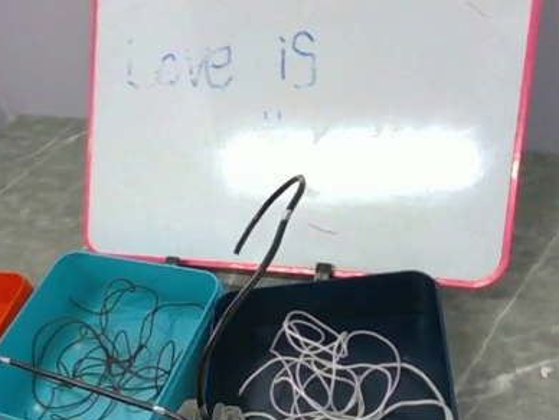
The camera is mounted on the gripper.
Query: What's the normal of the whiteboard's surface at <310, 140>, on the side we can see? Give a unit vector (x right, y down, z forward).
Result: (-0.37, -0.09, -0.92)
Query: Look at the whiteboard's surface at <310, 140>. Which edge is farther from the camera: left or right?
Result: Left
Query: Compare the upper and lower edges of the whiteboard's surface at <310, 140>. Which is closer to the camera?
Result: Lower
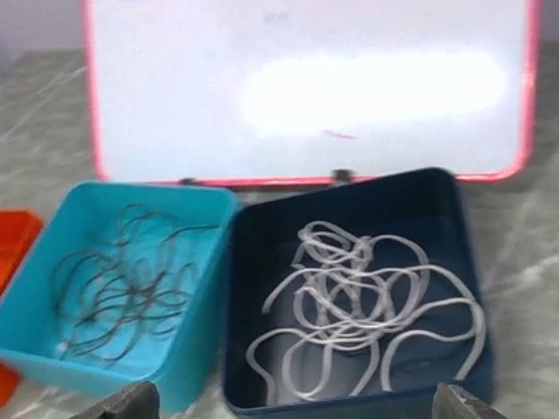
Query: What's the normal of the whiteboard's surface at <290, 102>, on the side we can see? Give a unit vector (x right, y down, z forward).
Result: (-0.43, 0.03, -0.90)
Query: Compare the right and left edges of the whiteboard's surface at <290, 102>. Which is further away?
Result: Left
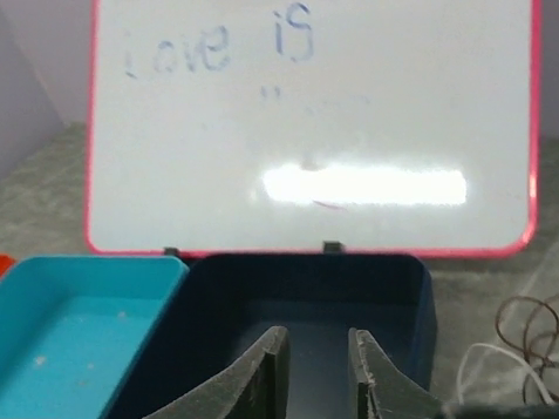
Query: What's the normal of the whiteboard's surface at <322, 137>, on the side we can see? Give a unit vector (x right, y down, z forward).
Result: (-0.48, -0.15, -0.87)
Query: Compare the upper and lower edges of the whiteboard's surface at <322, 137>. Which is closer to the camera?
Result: Lower
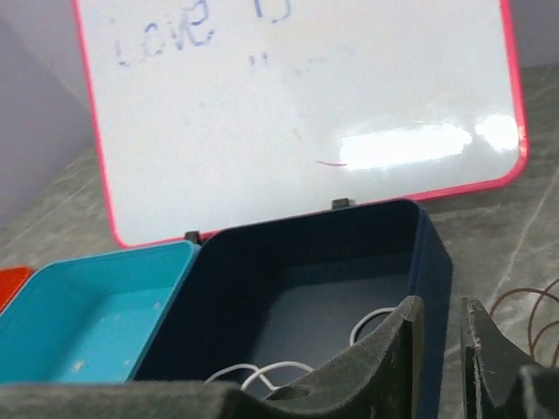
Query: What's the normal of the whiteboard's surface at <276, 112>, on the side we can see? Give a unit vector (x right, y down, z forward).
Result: (-0.64, 0.00, -0.76)
